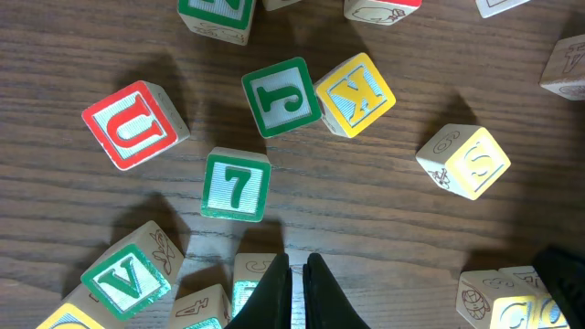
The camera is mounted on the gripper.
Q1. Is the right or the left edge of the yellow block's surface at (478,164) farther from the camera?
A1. right

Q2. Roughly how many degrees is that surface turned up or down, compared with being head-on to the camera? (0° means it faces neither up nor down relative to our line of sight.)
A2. 13° down

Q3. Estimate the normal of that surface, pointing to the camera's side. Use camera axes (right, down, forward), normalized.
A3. x=0.15, y=0.18, z=-0.97

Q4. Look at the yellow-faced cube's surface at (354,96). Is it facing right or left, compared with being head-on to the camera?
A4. right

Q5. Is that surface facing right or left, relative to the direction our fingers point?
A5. right

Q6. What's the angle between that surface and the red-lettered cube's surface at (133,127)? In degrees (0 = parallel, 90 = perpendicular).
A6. 1°

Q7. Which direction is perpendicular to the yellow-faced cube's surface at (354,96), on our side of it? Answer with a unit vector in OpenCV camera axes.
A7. x=0.14, y=0.17, z=-0.98

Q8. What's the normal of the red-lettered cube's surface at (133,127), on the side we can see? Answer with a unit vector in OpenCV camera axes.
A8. x=0.13, y=0.18, z=-0.98

